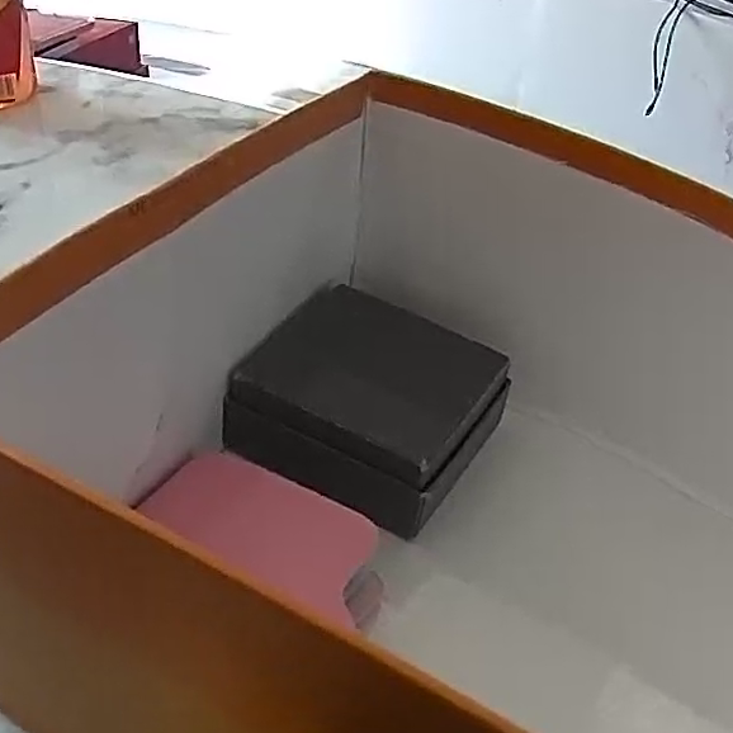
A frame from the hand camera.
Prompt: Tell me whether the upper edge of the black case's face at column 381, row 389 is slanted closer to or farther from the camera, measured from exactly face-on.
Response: Farther.

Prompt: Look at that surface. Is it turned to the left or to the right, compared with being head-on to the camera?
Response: Right.

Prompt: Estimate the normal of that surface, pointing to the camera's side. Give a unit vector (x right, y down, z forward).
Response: (0.11, -0.78, -0.62)

